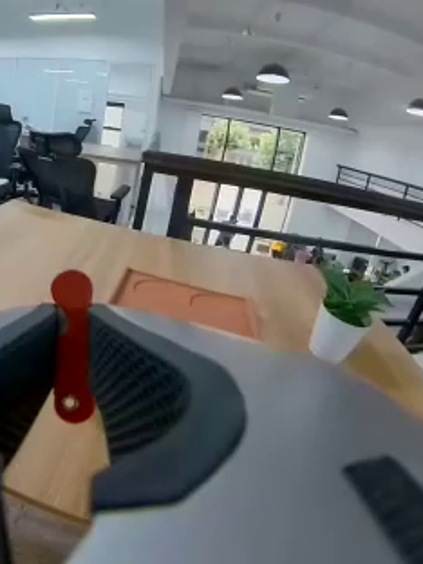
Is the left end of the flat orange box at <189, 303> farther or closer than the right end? Closer.
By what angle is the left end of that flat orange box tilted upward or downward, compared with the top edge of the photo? Upward by 15 degrees.
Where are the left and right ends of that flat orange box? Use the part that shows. <117, 281> and <267, 322>
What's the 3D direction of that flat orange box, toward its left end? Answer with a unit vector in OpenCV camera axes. [-0.95, -0.24, -0.19]
